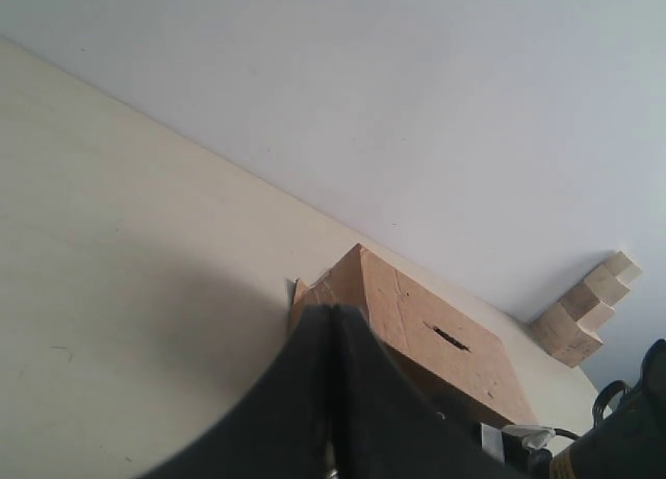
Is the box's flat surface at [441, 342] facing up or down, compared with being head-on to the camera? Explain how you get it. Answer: Normal (right, down, forward): (0.60, -0.70, -0.39)
Result: up
